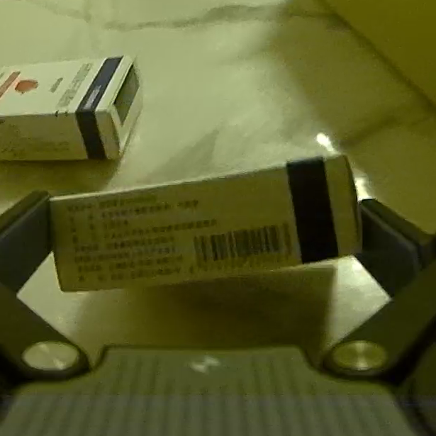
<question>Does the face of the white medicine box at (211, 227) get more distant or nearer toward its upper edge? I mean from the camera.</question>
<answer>nearer</answer>
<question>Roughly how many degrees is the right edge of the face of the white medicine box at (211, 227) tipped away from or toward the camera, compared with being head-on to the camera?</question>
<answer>toward the camera by 7°</answer>
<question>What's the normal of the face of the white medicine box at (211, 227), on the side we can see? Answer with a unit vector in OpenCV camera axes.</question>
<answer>x=-0.11, y=0.14, z=-0.98</answer>
